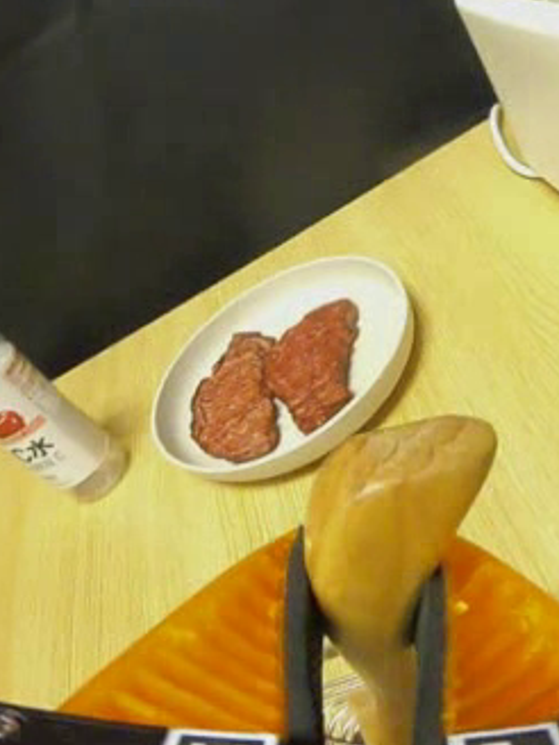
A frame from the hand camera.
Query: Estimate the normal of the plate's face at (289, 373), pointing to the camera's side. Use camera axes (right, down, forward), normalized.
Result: (-0.56, -0.63, -0.53)
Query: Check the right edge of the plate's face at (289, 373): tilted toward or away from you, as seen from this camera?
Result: Toward me
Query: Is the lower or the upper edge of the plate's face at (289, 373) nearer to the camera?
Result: The lower edge
